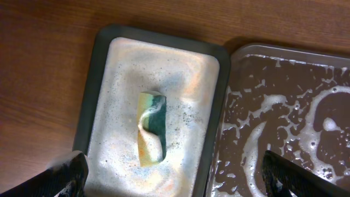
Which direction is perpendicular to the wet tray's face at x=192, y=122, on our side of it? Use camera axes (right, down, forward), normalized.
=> [-0.02, 0.00, -1.00]
